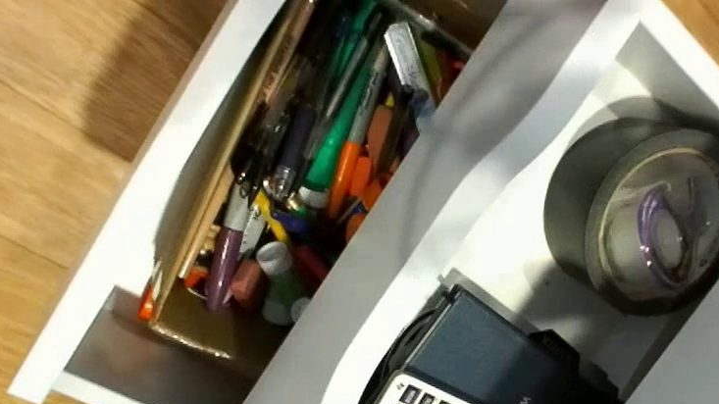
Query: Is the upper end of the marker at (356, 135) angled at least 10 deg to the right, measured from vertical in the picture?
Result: yes
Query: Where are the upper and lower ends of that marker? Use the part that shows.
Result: (385, 49) and (330, 217)
